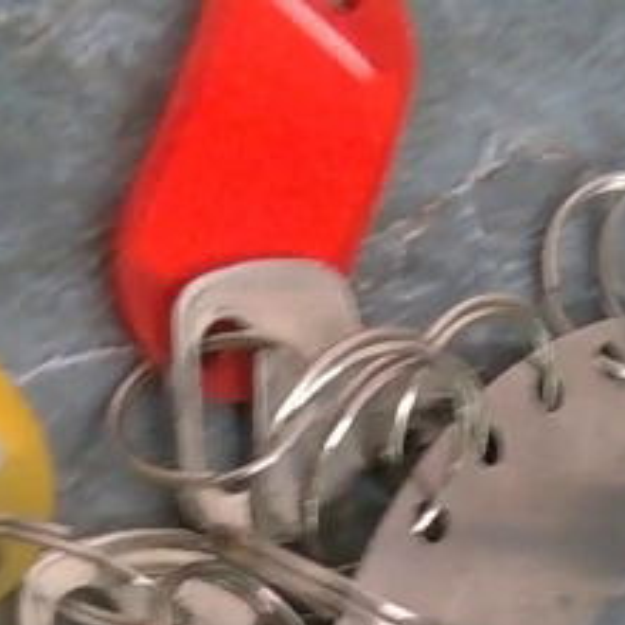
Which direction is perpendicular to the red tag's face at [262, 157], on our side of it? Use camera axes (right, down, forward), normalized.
[0.58, -0.22, -0.78]

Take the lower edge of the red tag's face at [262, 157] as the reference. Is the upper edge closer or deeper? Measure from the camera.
deeper

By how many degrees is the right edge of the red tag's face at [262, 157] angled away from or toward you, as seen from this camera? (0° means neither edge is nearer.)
35 deg away from me

